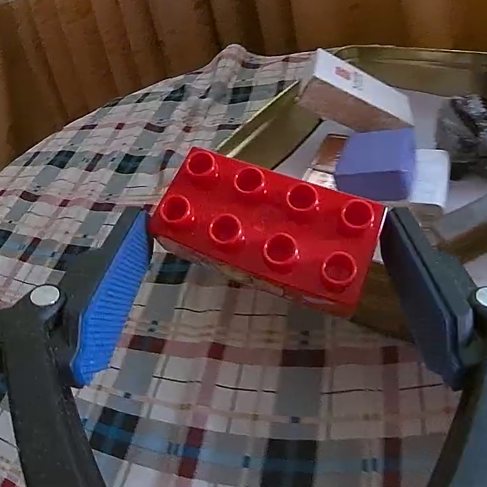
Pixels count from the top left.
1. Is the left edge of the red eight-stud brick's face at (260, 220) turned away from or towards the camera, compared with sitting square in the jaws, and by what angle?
away by 5 degrees
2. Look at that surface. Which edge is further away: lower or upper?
upper
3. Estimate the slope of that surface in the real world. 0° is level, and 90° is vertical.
22 degrees
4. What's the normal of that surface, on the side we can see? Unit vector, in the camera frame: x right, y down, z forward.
(-0.13, -0.35, -0.93)
